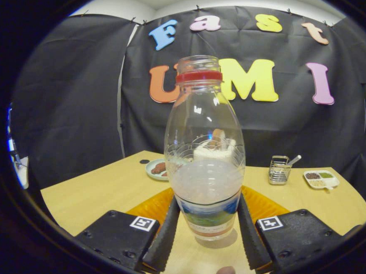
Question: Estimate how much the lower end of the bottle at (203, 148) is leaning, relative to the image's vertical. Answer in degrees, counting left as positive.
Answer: -2

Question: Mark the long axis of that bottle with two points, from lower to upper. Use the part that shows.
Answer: (207, 240) and (201, 55)

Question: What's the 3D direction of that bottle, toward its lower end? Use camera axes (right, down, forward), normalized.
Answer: (0.04, 1.00, 0.07)

